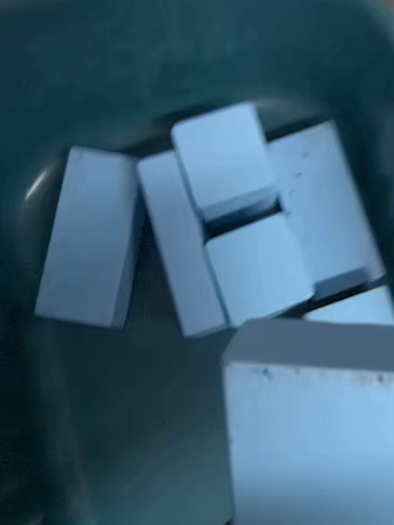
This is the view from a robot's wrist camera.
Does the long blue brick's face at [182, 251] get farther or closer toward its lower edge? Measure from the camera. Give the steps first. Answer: Normal (right, down, forward): (-0.25, -0.16, -0.95)
Result: Closer.
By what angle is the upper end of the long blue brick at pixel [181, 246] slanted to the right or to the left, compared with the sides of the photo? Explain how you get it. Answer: Ends: upper [154, 154]; lower [206, 333]
Result: Left by 16°.
